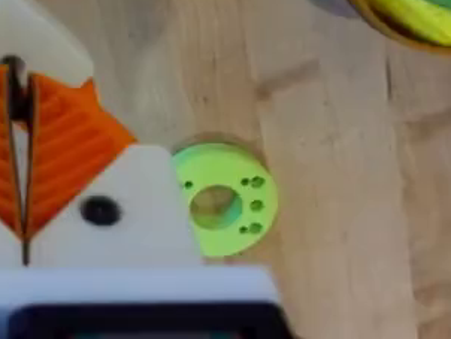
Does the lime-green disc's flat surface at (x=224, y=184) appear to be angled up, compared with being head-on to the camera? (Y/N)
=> N
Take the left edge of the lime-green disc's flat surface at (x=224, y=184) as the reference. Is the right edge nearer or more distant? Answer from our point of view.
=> more distant
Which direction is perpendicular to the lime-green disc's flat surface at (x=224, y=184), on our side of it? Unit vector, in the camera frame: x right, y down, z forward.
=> x=0.27, y=0.47, z=-0.84
